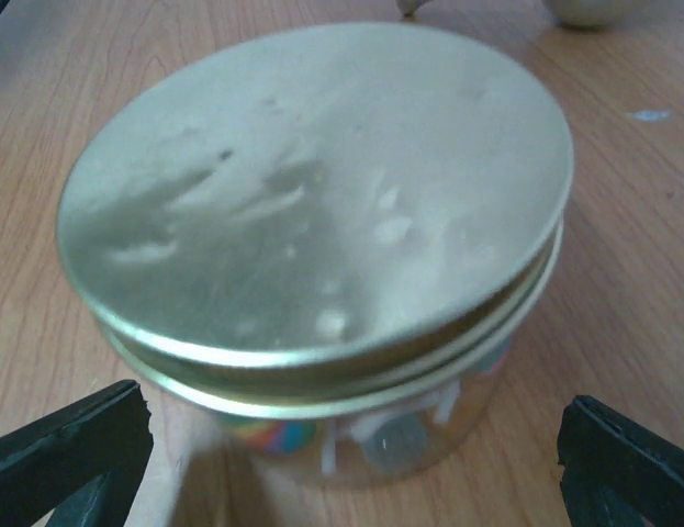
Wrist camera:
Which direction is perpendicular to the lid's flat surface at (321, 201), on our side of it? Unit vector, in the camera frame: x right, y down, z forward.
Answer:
x=-0.13, y=-0.61, z=-0.79
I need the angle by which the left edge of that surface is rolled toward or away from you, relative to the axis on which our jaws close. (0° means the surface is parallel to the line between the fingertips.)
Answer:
away by 6 degrees
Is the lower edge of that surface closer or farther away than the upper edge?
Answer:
closer
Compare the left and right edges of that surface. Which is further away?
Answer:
left
